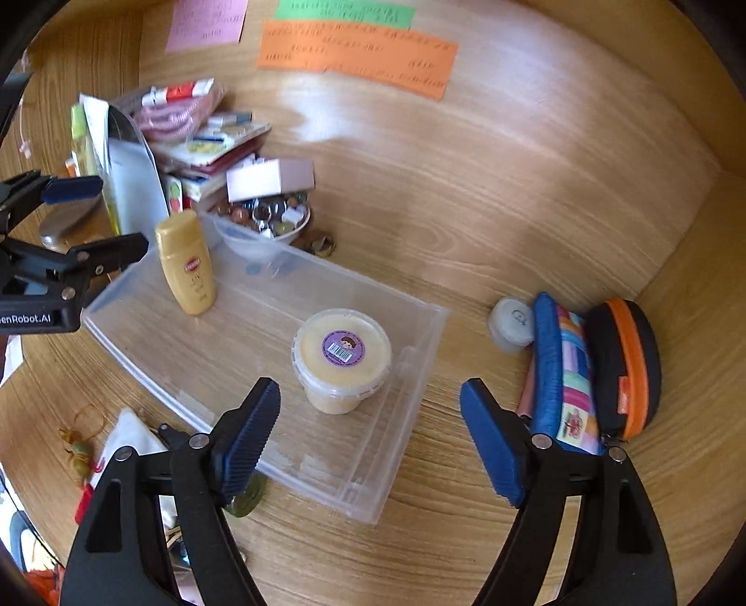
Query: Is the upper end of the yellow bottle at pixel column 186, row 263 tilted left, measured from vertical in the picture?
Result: yes
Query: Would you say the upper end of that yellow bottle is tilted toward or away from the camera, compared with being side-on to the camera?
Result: toward
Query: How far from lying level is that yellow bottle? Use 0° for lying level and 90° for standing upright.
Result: 85 degrees
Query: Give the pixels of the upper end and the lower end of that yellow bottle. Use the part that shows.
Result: column 174, row 213 and column 202, row 313
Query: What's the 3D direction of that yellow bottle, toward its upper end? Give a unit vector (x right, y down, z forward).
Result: (0.17, -0.70, -0.69)
